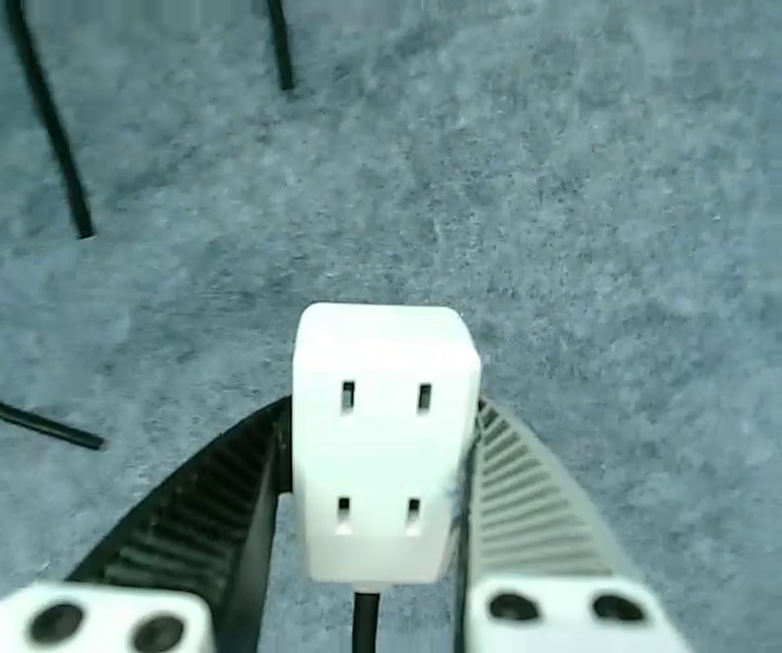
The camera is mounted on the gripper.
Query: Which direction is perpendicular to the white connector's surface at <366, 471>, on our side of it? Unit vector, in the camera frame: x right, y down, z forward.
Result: x=0.02, y=0.42, z=-0.91
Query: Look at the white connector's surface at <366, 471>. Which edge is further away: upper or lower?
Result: Lower
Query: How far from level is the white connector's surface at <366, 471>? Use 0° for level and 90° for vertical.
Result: 8 degrees
